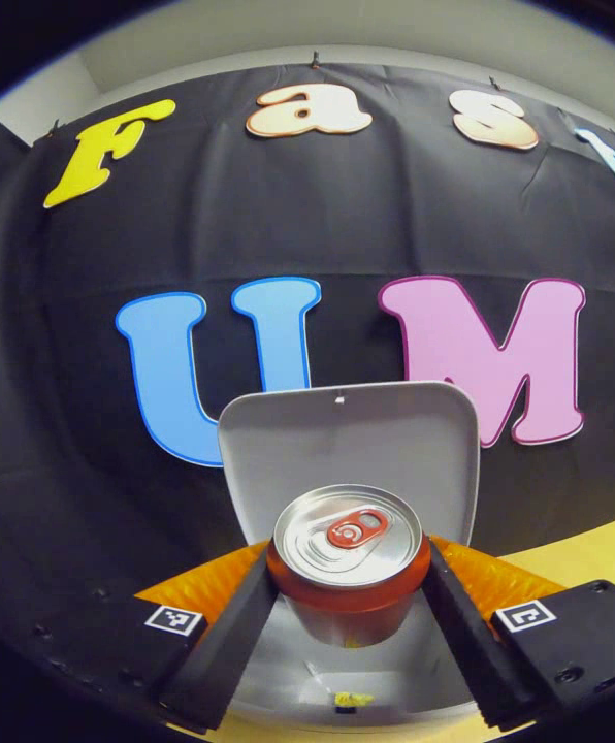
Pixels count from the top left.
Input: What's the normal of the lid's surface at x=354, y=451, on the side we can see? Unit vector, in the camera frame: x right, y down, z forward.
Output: (-0.13, 0.14, -0.98)
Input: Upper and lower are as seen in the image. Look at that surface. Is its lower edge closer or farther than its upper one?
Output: Farther.
